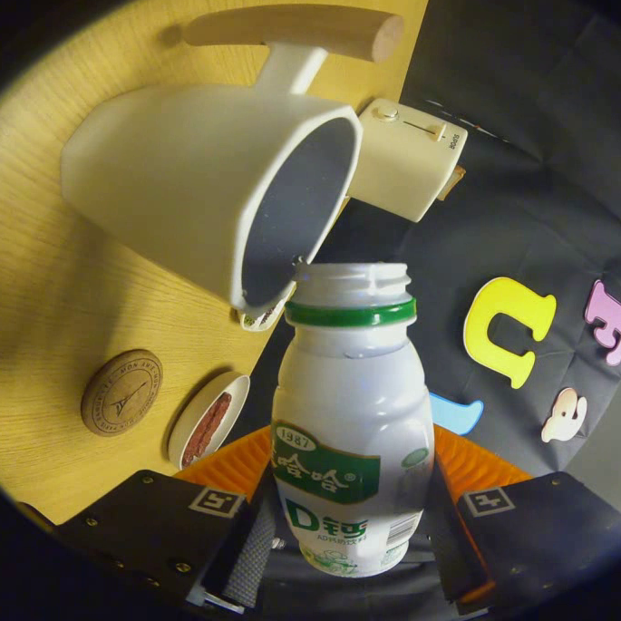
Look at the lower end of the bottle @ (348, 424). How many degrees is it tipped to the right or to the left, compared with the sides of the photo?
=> 2° left
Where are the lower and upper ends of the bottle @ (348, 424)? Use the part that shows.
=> (345, 577) and (354, 262)
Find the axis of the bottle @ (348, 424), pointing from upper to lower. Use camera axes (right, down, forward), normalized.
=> x=-0.03, y=1.00, z=0.03
